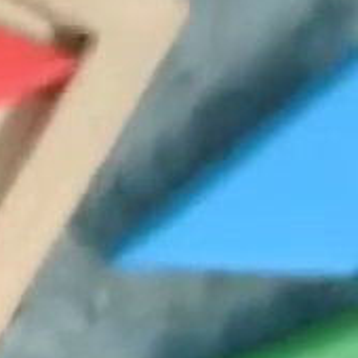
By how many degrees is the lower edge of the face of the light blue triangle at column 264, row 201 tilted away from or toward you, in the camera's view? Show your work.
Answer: Normal (right, down, forward): (0.34, 0.07, -0.94)
Result: 6 deg away
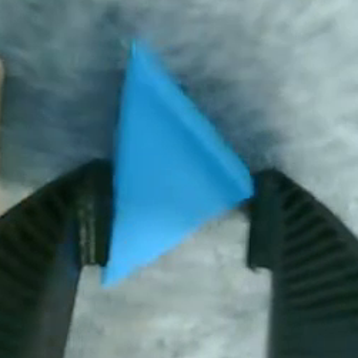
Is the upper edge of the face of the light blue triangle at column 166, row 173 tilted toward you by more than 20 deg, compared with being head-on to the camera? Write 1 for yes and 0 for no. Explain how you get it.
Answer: Normal (right, down, forward): (0.07, 0.49, -0.87)
Result: 1
